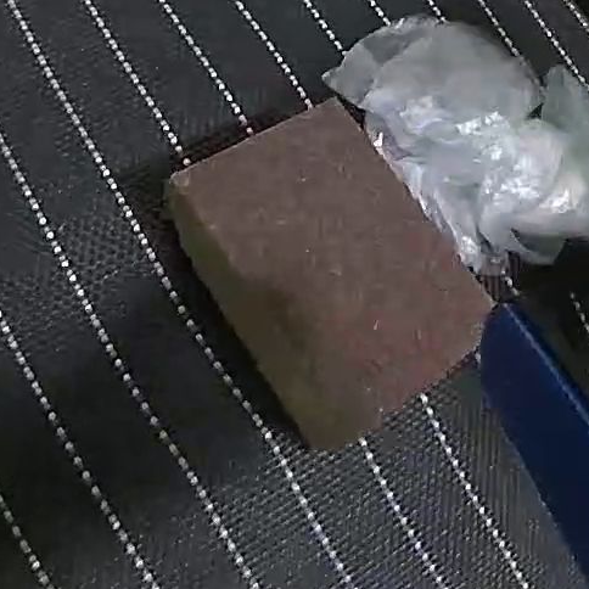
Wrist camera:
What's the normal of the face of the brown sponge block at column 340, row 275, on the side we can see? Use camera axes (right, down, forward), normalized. (0.27, -0.30, -0.92)
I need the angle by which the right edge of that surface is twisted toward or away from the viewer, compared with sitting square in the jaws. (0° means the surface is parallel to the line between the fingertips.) away by 7°
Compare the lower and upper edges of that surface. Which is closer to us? lower
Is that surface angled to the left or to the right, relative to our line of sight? right
